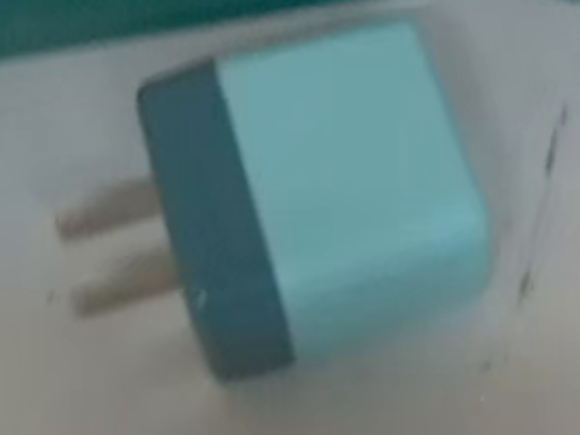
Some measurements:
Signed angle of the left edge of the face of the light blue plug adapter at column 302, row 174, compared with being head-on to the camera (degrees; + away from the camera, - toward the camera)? 4
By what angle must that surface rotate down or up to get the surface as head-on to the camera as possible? turn it 27 degrees down
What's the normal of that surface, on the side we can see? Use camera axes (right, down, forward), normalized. (-0.08, -0.43, -0.90)
